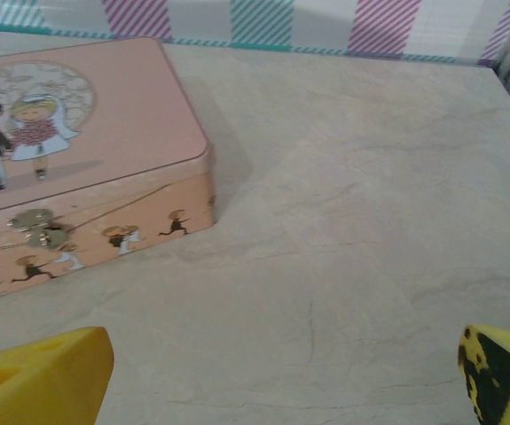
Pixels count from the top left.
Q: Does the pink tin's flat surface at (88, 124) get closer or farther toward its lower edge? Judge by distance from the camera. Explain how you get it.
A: Normal (right, down, forward): [0.03, -0.59, -0.81]
Result: Closer
